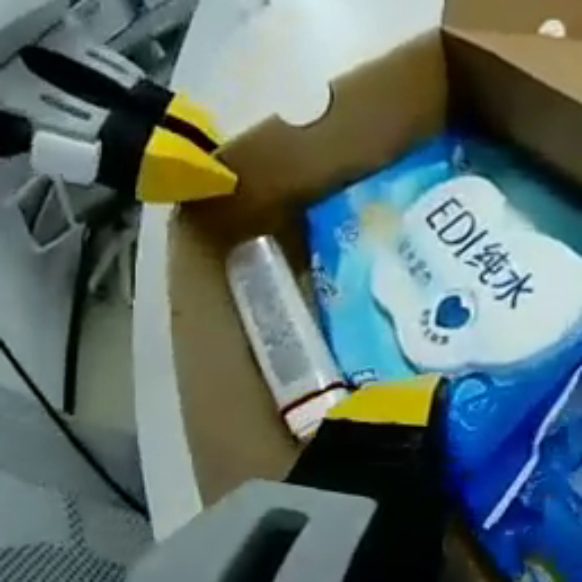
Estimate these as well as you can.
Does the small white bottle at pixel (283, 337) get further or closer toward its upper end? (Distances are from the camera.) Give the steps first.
Ends: upper (249, 240); lower (326, 431)
Axis, lower to upper (right, down, forward): x=-0.30, y=-0.75, z=0.59
Result: further

